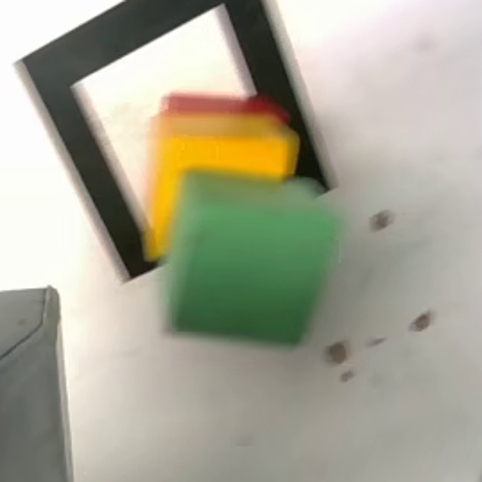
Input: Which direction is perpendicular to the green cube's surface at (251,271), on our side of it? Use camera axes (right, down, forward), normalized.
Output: [0.14, 0.37, -0.92]
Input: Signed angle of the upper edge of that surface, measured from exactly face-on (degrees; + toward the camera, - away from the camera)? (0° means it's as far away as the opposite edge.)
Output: 24
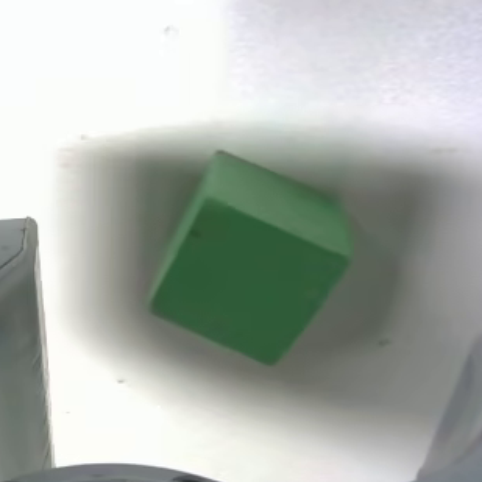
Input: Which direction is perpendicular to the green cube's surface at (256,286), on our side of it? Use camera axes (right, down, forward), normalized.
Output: [-0.04, 0.44, -0.90]
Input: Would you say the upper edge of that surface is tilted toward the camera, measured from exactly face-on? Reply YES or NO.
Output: YES
